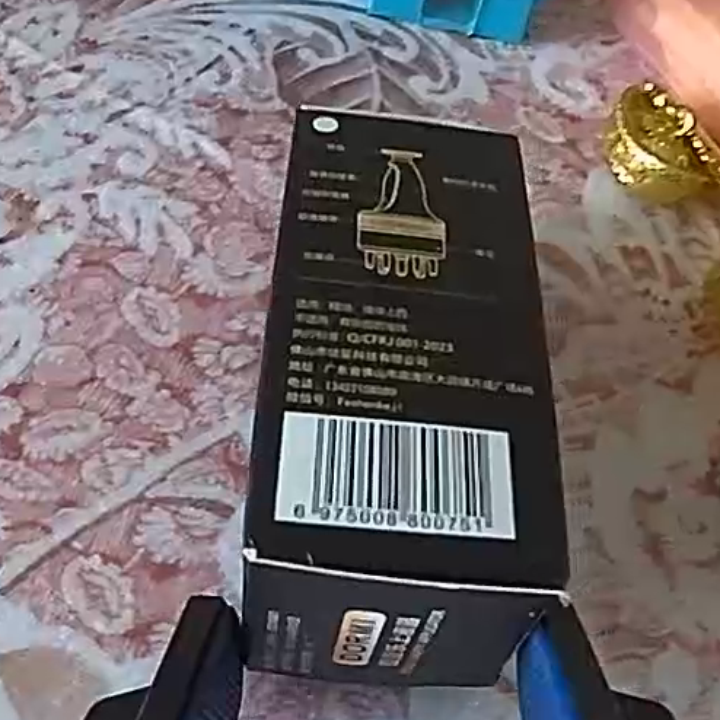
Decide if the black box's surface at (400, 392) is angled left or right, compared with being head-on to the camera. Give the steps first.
Normal (right, down, forward): [0.11, -0.58, -0.81]
Result: right

